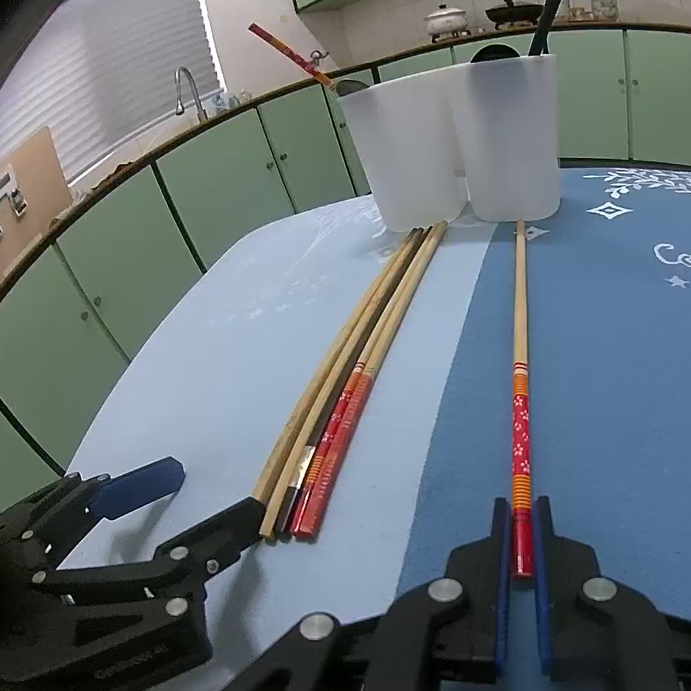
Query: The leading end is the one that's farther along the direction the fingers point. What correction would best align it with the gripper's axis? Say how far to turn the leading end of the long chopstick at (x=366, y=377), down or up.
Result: Turn it 37 degrees down
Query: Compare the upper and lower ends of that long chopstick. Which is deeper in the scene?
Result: Upper
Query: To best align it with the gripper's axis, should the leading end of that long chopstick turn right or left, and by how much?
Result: Turn it 6 degrees left
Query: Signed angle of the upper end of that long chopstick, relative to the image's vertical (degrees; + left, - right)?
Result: -23
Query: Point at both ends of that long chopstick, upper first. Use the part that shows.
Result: (x=443, y=220) and (x=307, y=541)
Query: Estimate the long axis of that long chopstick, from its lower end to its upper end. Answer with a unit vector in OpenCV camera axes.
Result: x=0.36, y=-0.68, z=0.64
